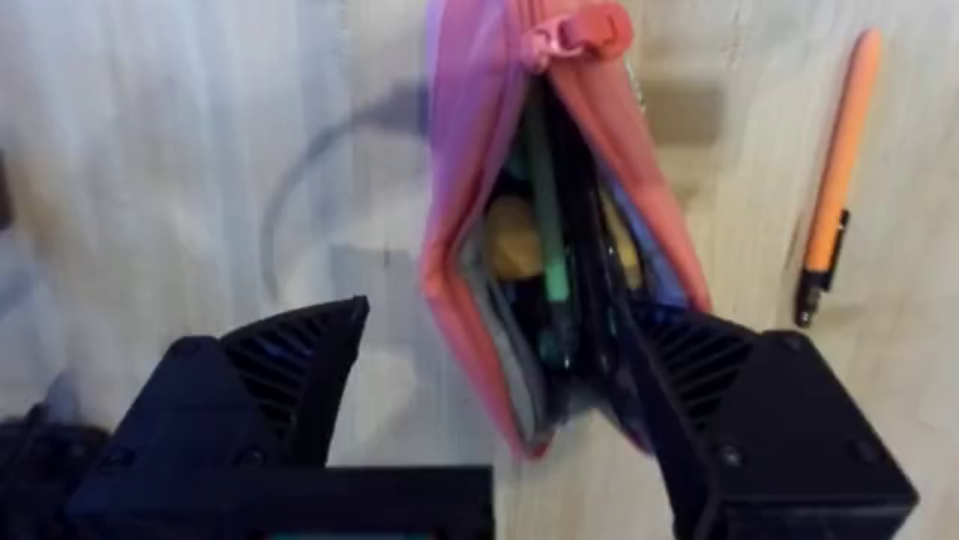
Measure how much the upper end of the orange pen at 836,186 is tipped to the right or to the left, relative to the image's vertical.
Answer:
Right by 12°
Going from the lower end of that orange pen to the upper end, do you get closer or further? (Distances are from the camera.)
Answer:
Closer
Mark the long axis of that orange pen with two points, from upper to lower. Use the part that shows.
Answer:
870,30 and 805,327
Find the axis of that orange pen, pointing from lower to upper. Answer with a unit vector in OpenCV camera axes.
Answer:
(0.01, -0.94, -0.33)
